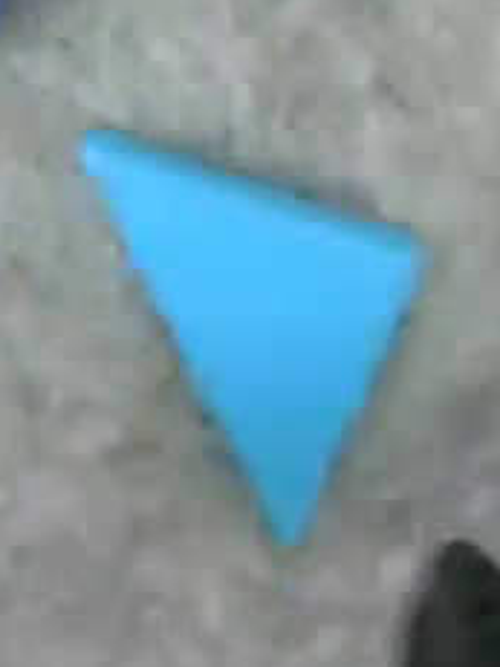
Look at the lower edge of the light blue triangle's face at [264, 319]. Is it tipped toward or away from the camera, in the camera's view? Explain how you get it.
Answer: Normal (right, down, forward): (0.13, 0.37, -0.92)
Result: Away.
